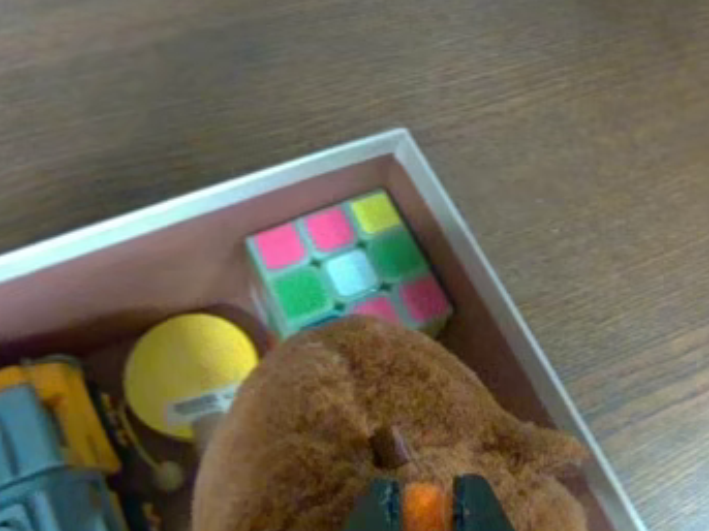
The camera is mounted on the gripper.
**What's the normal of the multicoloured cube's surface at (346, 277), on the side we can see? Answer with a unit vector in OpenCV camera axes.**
(0.09, -0.39, -0.91)

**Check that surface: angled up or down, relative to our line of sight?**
up

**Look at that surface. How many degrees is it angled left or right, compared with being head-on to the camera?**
5° right

